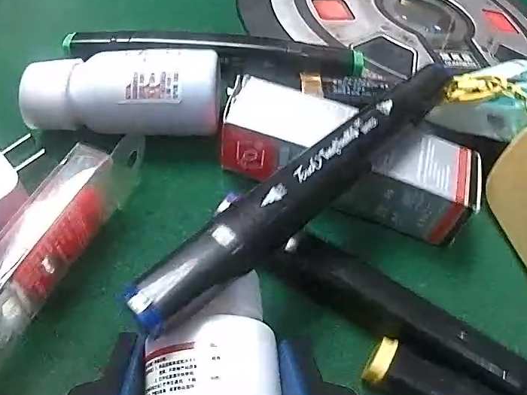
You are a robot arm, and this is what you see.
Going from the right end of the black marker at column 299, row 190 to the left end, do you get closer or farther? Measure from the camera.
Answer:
closer
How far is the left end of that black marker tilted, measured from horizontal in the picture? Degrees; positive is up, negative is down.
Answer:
-39
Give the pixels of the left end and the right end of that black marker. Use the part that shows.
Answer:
column 135, row 319 and column 458, row 59
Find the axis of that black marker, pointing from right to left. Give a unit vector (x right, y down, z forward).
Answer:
[-0.70, 0.54, -0.46]
